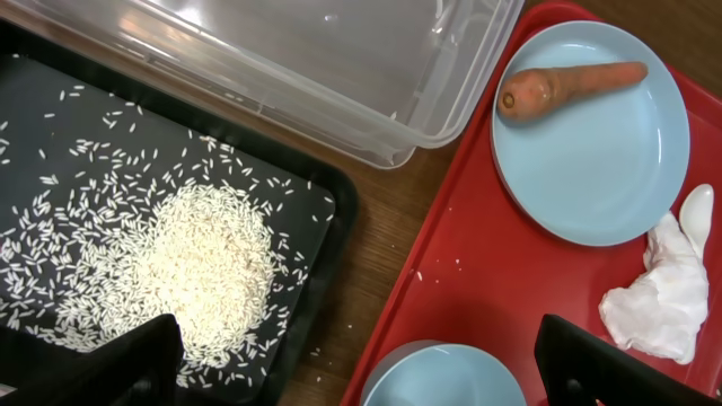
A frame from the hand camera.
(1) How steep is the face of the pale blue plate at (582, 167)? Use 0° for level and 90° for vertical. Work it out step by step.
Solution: Normal (right, down, forward): (0.17, -0.05, -0.98)
Up: (0.18, -0.05, -0.98)
Result: 0 deg
